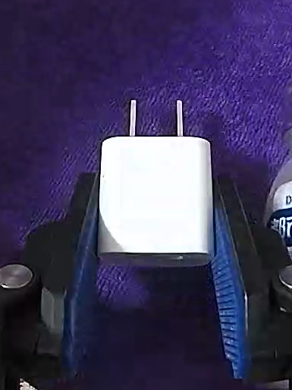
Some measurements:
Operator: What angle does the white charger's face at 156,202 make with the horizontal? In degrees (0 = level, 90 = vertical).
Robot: 2 degrees
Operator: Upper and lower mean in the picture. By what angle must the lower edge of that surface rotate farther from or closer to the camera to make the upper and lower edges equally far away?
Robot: turn it farther from the camera by 13 degrees
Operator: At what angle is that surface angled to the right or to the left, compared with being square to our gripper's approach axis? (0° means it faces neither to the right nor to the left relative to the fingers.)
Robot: left by 3 degrees
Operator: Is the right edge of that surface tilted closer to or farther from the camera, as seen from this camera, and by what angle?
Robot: closer by 2 degrees
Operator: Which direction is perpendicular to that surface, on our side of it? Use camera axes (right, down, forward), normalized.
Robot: [-0.05, -0.24, -0.97]
